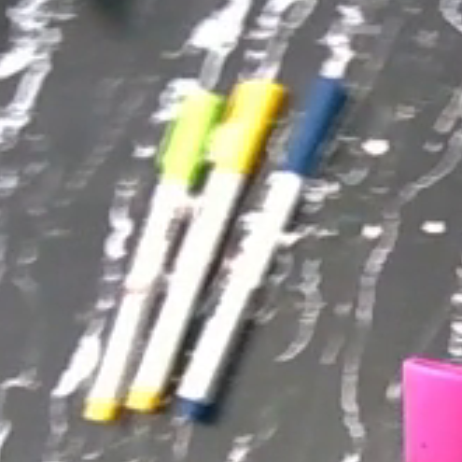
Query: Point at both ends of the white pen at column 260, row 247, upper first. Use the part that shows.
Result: column 335, row 78 and column 185, row 416
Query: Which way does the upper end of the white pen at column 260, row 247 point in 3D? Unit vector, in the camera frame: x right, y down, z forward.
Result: x=0.40, y=-0.90, z=0.17
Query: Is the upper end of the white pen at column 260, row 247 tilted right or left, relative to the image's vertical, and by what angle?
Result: right by 24 deg
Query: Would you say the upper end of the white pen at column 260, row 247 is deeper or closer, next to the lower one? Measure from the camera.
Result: deeper
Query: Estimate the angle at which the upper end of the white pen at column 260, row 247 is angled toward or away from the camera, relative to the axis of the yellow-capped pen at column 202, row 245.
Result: toward the camera by 5 deg
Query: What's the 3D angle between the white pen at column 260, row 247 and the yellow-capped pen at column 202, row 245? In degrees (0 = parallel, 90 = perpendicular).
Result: 7 deg
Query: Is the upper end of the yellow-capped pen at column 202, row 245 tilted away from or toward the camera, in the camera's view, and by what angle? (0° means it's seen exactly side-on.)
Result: away from the camera by 14 deg
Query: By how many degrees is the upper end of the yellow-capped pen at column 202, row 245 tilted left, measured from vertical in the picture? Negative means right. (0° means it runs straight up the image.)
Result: -20
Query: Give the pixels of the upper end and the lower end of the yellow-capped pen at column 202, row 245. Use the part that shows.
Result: column 264, row 79 and column 140, row 412
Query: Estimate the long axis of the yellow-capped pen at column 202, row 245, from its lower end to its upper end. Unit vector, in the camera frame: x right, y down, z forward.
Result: x=0.34, y=-0.91, z=0.26
